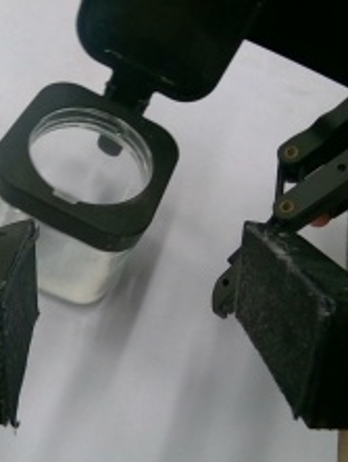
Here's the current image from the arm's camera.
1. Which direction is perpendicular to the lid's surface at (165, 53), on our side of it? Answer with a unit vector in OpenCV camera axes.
[-0.24, 0.65, -0.72]
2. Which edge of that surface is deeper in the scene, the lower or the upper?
Lower.
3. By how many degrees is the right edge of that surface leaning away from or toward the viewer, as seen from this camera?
15° toward.
